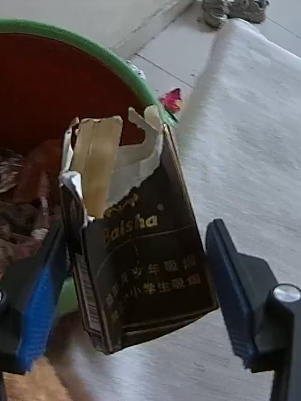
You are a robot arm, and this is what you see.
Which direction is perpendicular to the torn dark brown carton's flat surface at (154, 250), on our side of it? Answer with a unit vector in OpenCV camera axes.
x=0.05, y=0.16, z=-0.99
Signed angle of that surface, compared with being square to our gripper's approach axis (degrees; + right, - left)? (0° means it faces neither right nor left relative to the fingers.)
1
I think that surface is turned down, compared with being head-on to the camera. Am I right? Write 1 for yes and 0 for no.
1
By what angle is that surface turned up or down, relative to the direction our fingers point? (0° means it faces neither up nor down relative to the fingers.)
up by 16°
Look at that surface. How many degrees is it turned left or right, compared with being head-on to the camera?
right by 4°
